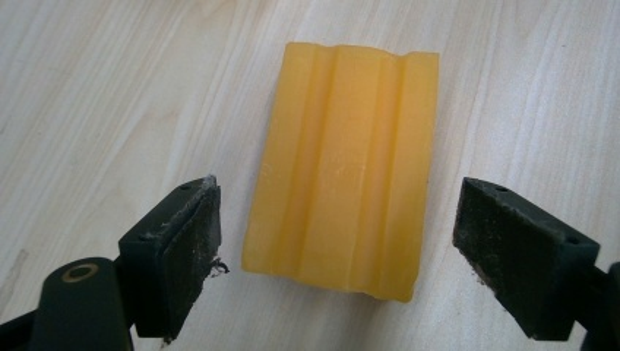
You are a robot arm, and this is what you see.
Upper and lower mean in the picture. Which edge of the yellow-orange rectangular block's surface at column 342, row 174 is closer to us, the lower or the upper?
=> Lower
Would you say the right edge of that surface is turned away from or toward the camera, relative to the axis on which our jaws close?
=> Toward
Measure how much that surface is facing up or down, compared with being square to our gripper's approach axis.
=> 30 degrees up
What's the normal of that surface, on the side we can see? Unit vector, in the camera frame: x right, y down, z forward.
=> x=-0.14, y=-0.22, z=-0.97
